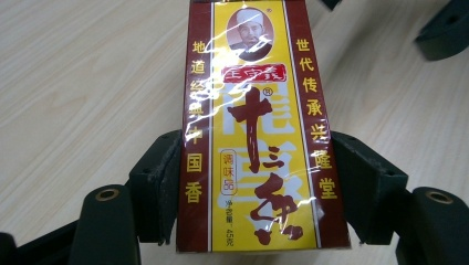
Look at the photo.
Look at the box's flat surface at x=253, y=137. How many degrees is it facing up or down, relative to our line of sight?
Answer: Up by 19°.
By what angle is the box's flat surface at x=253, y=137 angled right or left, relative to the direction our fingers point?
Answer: 0°.
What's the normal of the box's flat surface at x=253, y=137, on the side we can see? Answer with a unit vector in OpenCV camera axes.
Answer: (-0.01, -0.34, -0.94)
